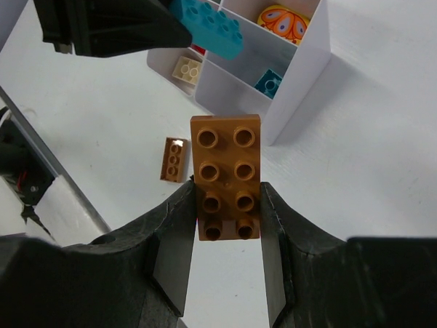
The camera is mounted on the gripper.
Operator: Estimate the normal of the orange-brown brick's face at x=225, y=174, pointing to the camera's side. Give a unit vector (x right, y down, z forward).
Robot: (-0.06, 0.28, -0.96)
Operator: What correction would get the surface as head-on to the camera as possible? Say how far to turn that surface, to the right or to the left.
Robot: Turn it right by 2 deg
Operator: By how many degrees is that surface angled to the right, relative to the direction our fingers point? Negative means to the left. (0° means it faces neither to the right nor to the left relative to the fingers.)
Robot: 1
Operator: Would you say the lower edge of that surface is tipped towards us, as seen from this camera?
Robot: No
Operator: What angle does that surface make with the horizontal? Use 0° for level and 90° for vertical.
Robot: 31 deg
